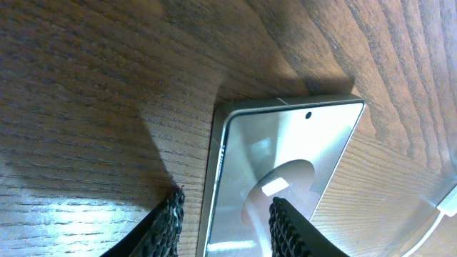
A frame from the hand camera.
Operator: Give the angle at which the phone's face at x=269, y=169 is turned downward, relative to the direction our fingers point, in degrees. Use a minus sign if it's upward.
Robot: 8
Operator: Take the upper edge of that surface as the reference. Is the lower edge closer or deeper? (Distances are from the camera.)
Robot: deeper
